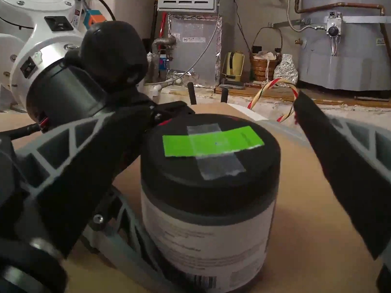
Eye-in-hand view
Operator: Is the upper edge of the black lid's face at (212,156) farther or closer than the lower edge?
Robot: farther
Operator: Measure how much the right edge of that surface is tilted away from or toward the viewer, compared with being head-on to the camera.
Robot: away by 5 degrees
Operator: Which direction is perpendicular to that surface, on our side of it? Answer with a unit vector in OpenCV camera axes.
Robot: [0.02, -0.85, -0.53]
